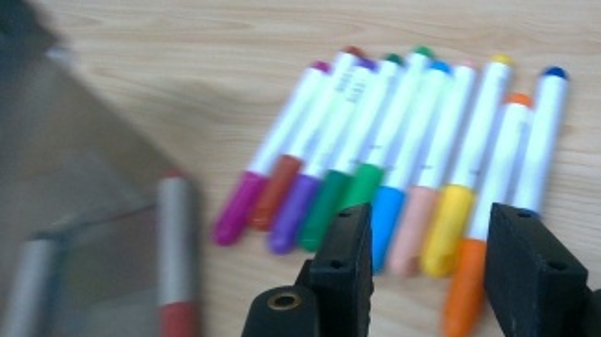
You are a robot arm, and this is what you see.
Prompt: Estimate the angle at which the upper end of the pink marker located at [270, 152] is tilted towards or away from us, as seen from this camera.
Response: 18° away

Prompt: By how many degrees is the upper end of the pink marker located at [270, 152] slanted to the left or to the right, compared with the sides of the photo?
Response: 30° right

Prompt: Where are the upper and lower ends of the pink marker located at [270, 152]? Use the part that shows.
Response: [323, 60] and [218, 243]

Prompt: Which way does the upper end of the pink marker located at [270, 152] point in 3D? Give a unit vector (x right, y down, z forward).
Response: (0.46, -0.84, 0.28)

